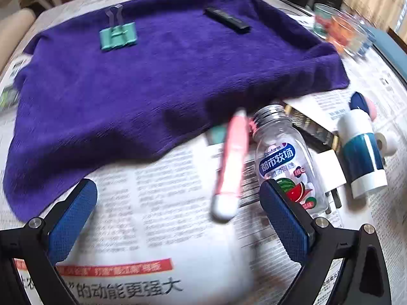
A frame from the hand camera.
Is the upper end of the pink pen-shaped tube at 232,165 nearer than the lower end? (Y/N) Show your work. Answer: Ends: upper 240,108; lower 221,220
Axis, lower to upper (right, down, forward): [0.22, -0.87, 0.44]
Result: N
